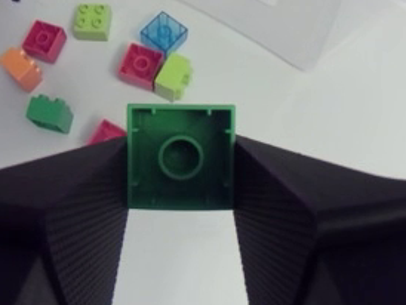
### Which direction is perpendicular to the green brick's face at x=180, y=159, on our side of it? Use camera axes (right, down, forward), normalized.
[0.06, 0.13, -0.99]

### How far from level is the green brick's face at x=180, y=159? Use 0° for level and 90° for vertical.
18 degrees.

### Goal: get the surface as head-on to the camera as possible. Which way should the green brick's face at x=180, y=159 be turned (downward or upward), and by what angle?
Turn it up by 9 degrees.

